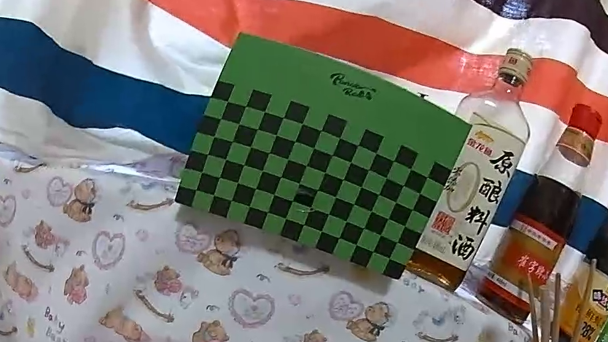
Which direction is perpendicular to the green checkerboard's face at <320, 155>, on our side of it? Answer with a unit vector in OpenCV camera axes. [0.00, 0.04, -1.00]
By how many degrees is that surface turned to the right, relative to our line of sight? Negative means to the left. 3
